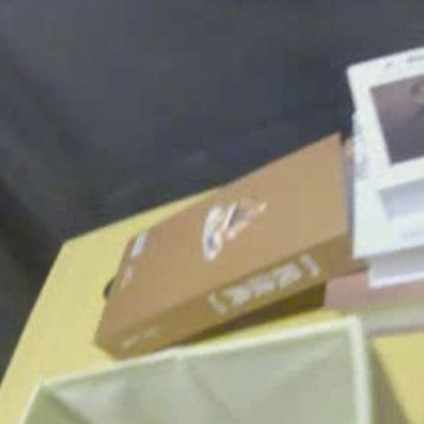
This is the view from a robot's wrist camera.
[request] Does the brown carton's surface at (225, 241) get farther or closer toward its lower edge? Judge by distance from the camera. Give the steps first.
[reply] Normal (right, down, forward): [-0.60, -0.69, -0.39]
Result: closer
